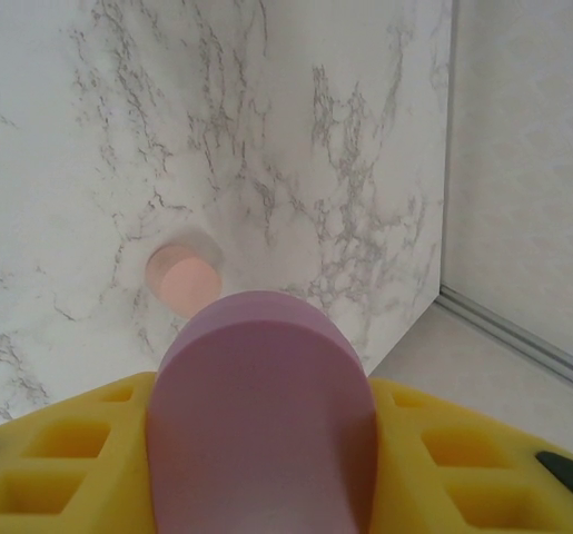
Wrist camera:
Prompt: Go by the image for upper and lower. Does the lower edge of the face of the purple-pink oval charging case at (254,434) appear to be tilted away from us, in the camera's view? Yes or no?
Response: Yes

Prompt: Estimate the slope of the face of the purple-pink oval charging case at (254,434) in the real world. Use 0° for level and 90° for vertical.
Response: 49 degrees

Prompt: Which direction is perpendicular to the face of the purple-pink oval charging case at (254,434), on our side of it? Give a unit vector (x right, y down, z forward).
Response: [0.11, 0.08, -0.99]

